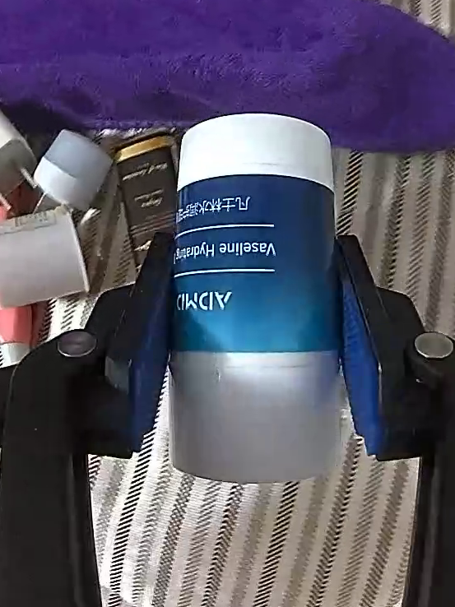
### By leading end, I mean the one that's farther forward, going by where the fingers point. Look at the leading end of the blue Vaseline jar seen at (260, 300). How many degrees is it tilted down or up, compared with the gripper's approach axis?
Up by 54°.

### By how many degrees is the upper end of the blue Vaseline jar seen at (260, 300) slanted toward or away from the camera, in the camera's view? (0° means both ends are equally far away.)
Away by 1°.

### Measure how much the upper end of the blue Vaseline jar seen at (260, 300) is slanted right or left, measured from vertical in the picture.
Right by 1°.

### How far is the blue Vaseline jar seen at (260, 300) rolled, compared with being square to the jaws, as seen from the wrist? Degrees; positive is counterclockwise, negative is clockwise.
-1

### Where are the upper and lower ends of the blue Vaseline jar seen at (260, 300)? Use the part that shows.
(263, 114) and (257, 482)

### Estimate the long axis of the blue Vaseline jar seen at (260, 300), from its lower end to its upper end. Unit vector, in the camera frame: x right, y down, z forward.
x=0.03, y=-1.00, z=0.01

